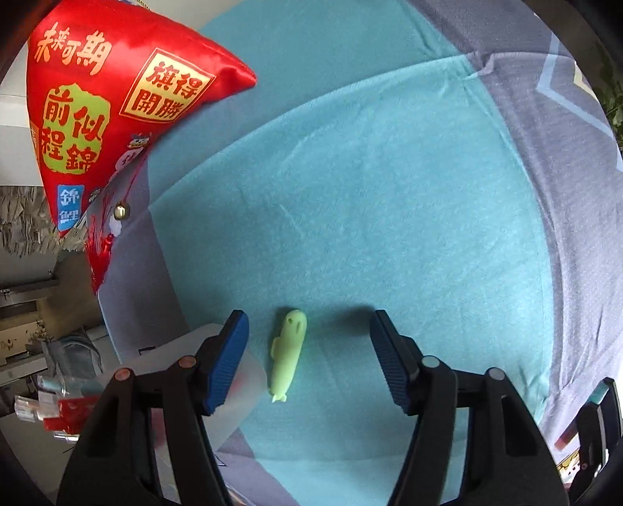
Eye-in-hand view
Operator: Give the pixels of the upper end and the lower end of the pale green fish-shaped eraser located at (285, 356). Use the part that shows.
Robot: (296, 309) and (275, 403)
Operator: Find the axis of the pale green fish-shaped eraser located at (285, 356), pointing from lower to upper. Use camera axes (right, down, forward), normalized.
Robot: x=0.22, y=-0.96, z=-0.18
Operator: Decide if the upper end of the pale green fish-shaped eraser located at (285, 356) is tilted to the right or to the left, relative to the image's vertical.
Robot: to the right
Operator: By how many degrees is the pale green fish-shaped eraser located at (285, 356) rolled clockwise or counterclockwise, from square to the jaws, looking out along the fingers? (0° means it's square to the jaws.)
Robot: 13 degrees clockwise
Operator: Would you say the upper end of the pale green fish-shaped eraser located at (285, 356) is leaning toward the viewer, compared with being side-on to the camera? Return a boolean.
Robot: true
